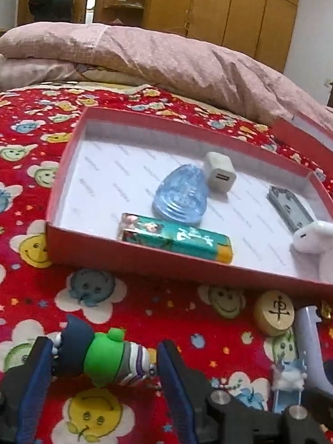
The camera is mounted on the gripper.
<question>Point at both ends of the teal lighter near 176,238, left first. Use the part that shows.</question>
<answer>119,226 and 233,251</answer>
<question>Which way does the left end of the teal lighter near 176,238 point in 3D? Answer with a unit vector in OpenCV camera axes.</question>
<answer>(-0.96, -0.20, -0.21)</answer>
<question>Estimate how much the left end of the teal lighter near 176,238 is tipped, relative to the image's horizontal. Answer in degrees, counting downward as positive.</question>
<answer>-12</answer>
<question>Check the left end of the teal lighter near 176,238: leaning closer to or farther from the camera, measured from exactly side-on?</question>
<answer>Closer.</answer>
